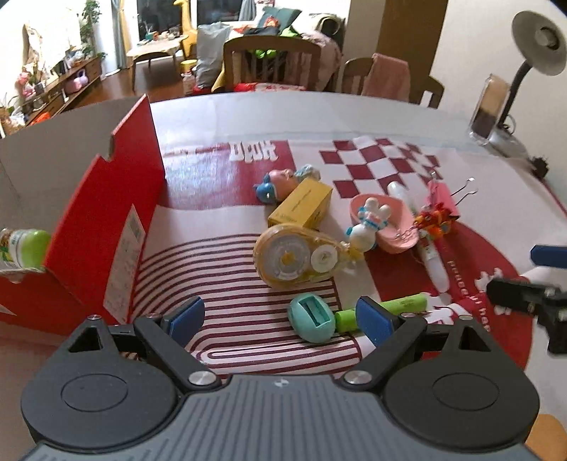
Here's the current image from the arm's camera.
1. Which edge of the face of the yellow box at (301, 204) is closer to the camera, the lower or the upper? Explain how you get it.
Normal (right, down, forward): [0.06, -0.67, -0.74]
Result: Lower
